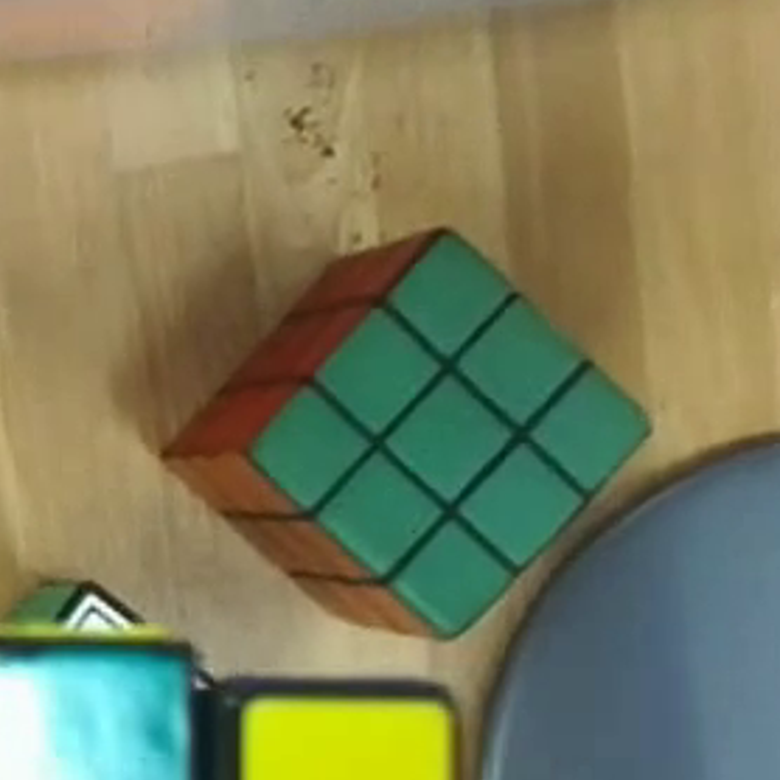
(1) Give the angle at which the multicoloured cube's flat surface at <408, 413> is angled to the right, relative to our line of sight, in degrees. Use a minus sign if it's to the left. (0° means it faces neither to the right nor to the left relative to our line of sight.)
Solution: 23
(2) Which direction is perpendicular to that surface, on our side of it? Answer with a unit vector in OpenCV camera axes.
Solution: (0.38, -0.03, -0.92)
